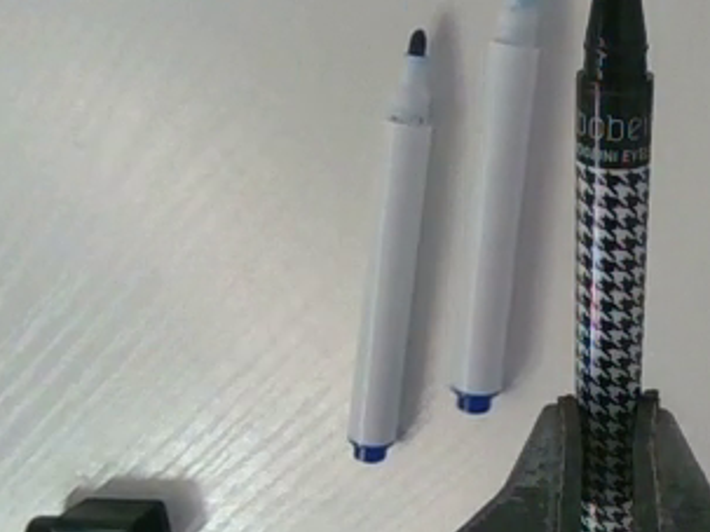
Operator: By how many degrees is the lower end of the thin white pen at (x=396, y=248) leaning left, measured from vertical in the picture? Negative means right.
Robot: 7
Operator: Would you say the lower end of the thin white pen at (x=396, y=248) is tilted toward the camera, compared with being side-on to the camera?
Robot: nope
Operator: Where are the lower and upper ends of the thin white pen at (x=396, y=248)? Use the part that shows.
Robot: (x=369, y=463) and (x=423, y=31)
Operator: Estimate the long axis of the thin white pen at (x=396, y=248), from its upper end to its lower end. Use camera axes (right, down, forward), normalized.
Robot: (-0.11, 0.94, 0.33)
